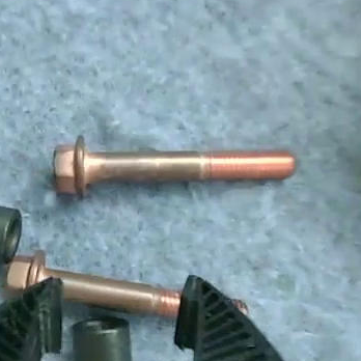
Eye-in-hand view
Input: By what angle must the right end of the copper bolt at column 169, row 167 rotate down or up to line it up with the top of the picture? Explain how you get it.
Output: Ends: right column 295, row 164; left column 53, row 169
Result: Turn it 1 deg down.
